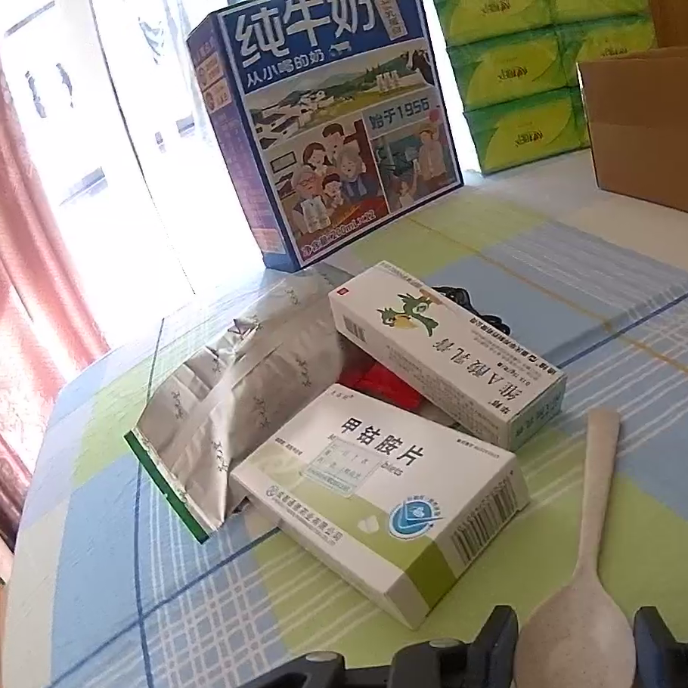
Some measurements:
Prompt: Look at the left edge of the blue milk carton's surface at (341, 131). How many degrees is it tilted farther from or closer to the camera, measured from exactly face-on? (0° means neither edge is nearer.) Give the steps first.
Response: Normal (right, down, forward): [0.49, 0.21, -0.85]
Result: closer by 28 deg

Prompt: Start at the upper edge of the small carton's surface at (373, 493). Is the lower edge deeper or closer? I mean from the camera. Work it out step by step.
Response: Normal (right, down, forward): [-0.36, -0.83, -0.43]
Result: closer

